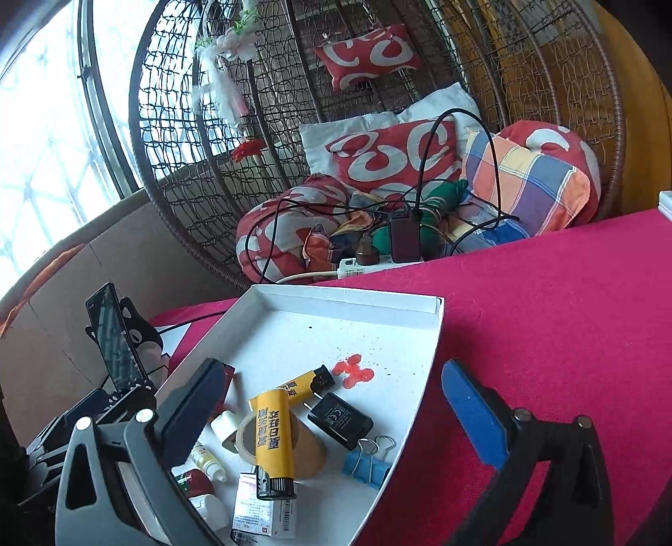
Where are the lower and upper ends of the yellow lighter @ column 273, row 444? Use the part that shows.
column 275, row 500 and column 274, row 388

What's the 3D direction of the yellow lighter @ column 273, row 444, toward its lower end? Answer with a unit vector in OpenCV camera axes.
x=0.12, y=0.52, z=-0.85

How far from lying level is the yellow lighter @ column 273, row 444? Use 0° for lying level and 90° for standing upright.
0 degrees

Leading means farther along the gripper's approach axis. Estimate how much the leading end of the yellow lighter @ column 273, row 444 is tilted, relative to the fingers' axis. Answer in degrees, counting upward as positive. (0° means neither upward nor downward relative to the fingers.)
19

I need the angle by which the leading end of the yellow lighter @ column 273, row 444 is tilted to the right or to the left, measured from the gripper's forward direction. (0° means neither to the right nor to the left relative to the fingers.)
left by 7 degrees

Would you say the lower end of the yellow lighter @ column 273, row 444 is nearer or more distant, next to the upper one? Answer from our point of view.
nearer

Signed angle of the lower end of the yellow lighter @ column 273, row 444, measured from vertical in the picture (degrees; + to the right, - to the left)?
0

